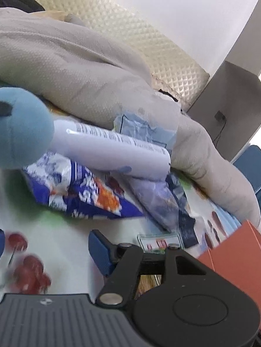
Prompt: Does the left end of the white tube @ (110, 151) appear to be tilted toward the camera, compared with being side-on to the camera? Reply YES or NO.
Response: YES

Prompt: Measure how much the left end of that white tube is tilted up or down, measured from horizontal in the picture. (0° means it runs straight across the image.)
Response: 15° up

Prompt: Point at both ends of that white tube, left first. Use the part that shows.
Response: (50, 136) and (169, 169)

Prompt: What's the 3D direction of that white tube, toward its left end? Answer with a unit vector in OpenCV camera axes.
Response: x=-0.74, y=-0.17, z=-0.65

